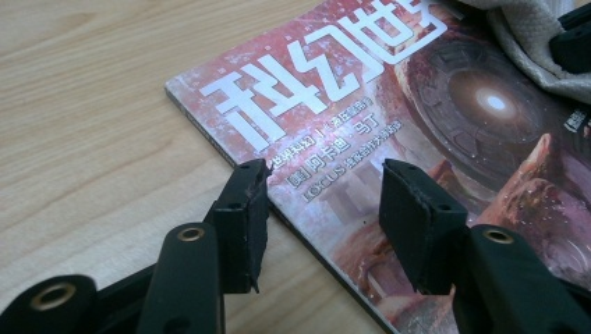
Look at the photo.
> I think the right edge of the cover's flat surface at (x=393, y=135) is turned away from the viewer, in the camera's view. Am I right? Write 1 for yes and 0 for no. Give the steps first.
Normal (right, down, forward): x=0.12, y=-0.50, z=-0.86
Result: 1
